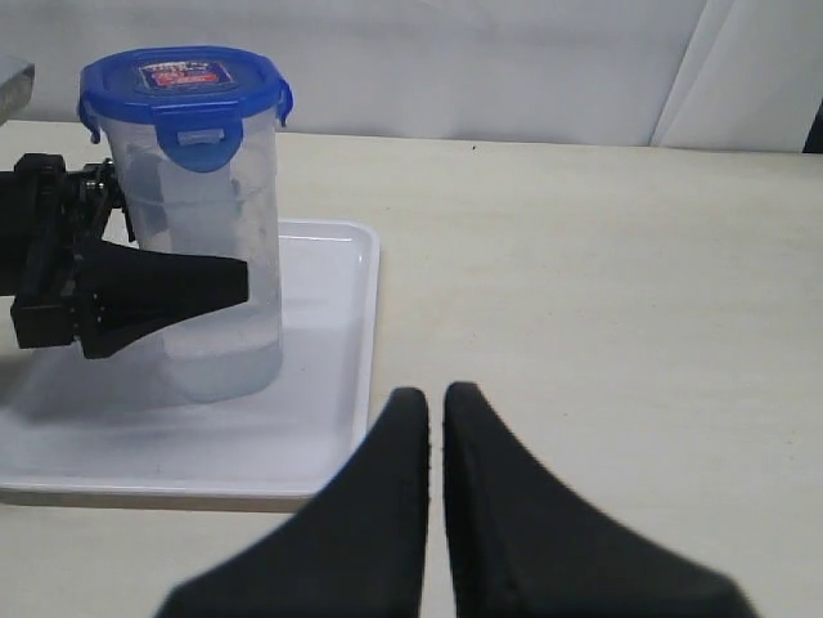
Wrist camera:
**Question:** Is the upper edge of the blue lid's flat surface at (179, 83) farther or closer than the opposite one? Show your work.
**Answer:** Normal (right, down, forward): [0.06, -0.77, -0.63]
Result: farther

